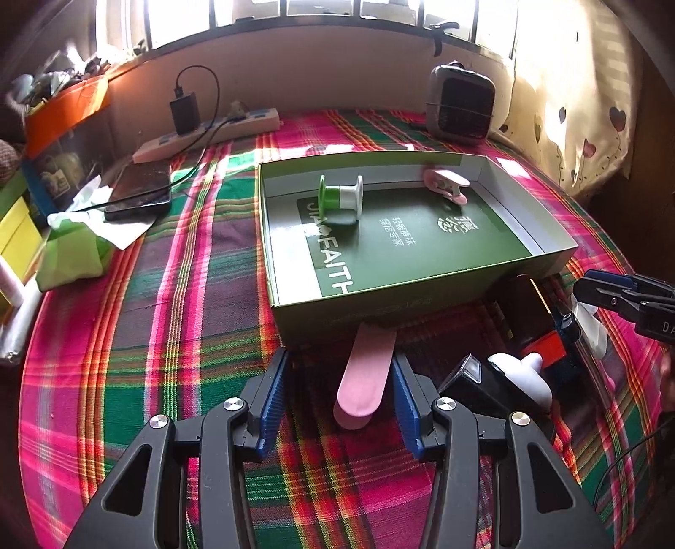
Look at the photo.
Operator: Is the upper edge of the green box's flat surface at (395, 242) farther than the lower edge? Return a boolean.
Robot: True
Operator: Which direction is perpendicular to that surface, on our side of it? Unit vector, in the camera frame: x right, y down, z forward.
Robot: [0.03, -0.65, -0.76]
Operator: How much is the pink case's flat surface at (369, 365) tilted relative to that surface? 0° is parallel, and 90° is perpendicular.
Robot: 9 deg.
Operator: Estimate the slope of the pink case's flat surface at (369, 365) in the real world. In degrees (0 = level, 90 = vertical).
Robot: 9 deg.
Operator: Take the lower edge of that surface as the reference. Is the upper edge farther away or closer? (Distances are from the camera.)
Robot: Farther away.
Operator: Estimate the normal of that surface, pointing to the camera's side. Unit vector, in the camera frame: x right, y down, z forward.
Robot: [0.03, -0.76, -0.64]
